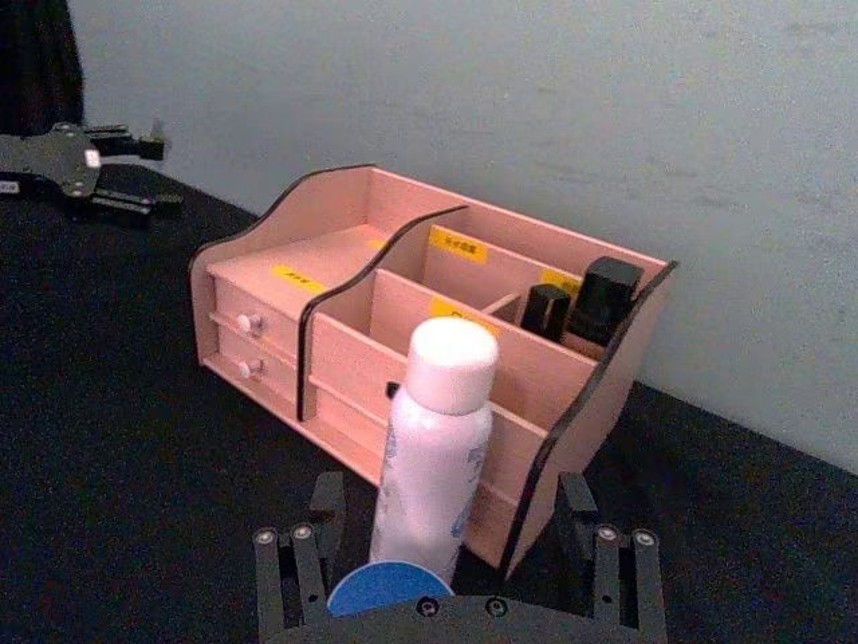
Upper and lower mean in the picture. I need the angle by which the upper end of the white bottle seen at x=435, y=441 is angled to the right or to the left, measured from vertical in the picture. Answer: Right by 9°.
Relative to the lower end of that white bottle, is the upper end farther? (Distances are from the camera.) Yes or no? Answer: No.
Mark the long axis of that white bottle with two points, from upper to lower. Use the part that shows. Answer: x=455, y=317 and x=412, y=576
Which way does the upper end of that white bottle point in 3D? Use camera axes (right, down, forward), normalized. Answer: (0.13, -0.90, -0.41)
